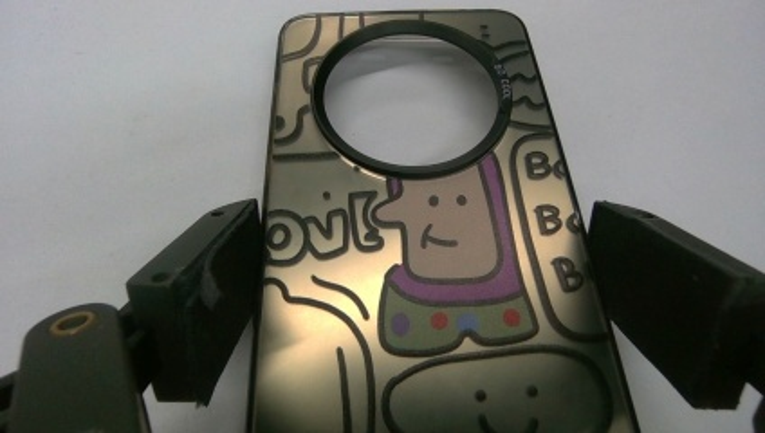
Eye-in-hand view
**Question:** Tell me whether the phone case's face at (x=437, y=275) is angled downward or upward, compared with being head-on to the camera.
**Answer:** up

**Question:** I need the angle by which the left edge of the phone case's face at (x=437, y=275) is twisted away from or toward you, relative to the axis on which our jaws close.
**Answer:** 0°

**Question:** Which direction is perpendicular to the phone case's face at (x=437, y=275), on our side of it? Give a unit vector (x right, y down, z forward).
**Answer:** [0.00, -0.40, -0.91]

